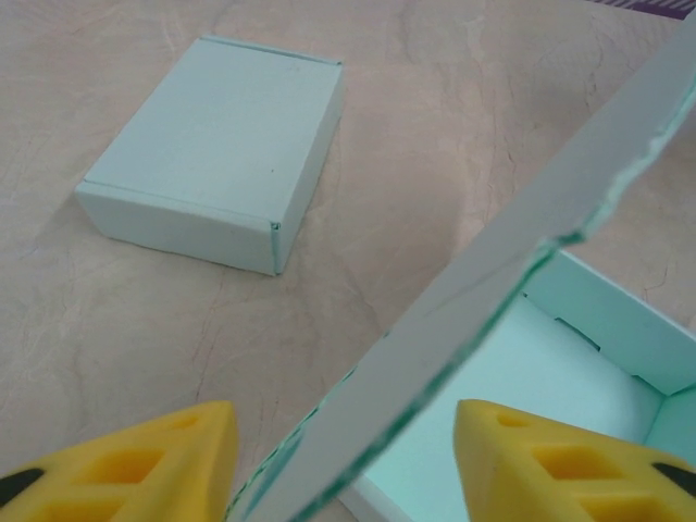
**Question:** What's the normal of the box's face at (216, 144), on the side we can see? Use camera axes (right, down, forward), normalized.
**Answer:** (0.10, -0.56, -0.82)

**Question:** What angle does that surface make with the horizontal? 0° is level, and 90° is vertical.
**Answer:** 1 degree.

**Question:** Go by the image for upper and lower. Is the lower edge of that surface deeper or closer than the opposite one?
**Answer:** Closer.

